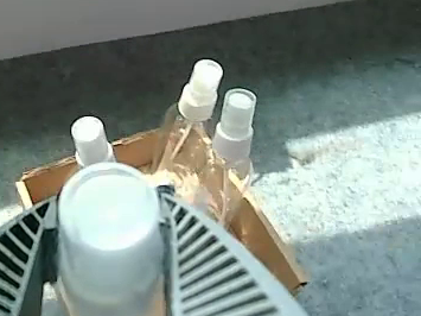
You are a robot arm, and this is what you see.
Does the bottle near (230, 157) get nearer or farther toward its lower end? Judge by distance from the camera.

Farther.

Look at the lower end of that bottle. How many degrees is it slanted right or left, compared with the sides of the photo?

Left by 9 degrees.

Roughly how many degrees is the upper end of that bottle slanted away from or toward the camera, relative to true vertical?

Away from the camera by 2 degrees.

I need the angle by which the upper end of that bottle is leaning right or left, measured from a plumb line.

Left by 8 degrees.

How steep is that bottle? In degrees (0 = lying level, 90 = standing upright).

82 degrees.

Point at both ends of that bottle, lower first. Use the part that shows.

(220, 226) and (241, 88)

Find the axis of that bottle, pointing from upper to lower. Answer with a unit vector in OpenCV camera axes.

(-0.07, 0.61, 0.79)

